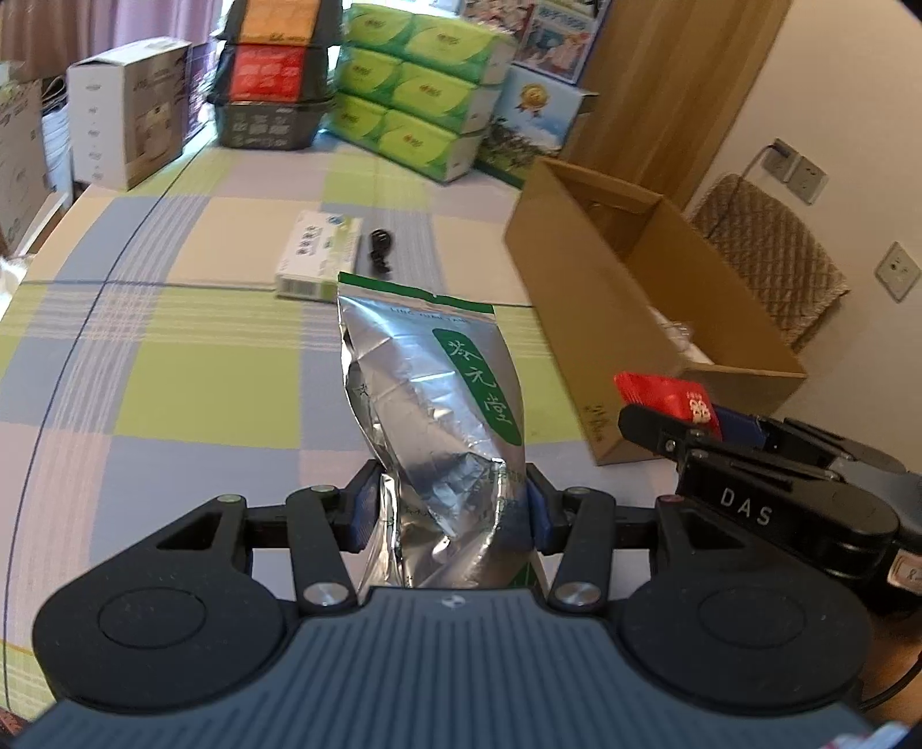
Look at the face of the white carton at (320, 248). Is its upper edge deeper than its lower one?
yes

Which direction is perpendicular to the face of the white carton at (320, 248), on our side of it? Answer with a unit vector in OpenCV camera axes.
x=0.30, y=-0.61, z=-0.73

